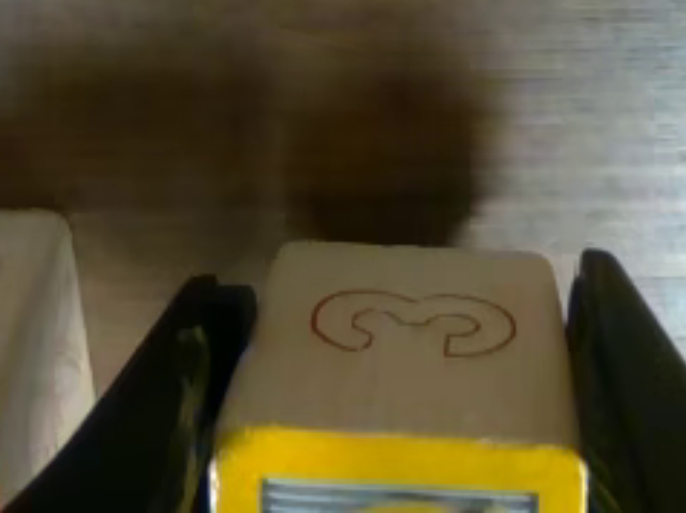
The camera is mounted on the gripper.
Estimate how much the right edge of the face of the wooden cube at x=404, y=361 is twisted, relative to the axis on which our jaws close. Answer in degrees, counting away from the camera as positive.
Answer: -1
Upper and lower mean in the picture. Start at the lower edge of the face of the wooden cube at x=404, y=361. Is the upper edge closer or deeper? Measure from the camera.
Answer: deeper
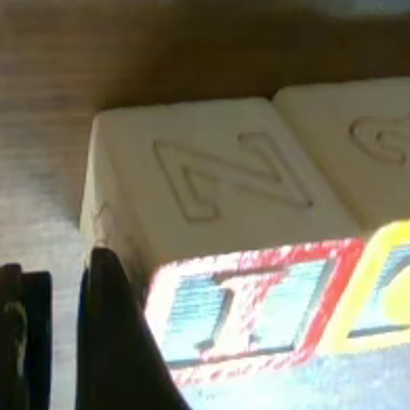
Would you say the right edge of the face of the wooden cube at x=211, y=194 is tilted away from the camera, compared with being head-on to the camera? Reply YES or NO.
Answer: YES
